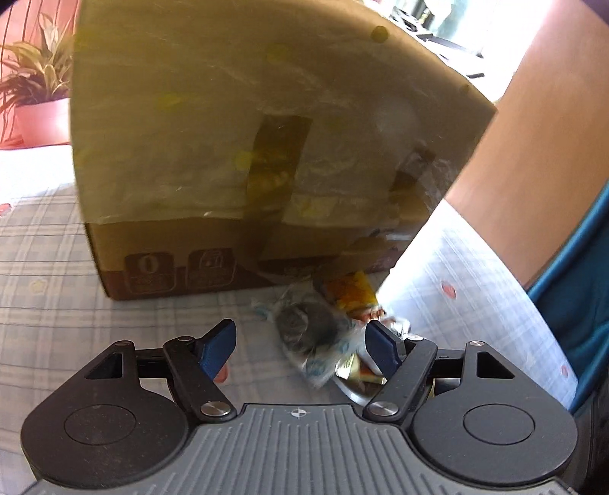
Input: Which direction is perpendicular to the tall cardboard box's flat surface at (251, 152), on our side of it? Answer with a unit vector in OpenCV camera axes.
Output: (0.36, 0.72, -0.60)
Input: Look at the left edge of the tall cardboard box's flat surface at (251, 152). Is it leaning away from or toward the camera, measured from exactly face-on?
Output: Toward.
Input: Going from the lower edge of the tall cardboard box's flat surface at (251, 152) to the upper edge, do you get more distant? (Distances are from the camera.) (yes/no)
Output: No.
